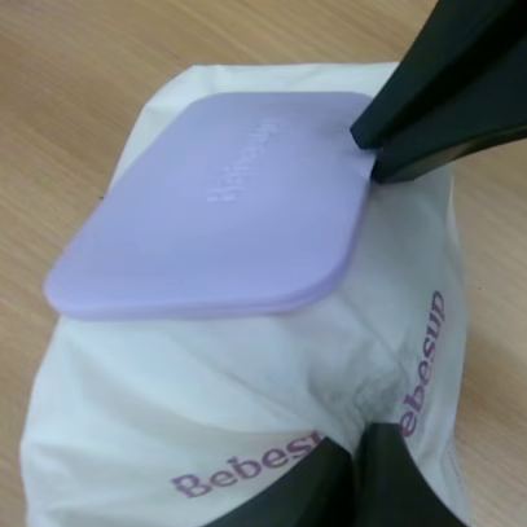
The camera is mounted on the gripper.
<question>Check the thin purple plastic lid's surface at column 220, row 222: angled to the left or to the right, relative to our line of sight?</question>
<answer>To the left</answer>
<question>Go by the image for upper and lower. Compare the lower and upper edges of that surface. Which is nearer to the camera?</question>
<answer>The lower edge</answer>
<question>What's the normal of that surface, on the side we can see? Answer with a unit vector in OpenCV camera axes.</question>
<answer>(-0.28, -0.73, -0.62)</answer>
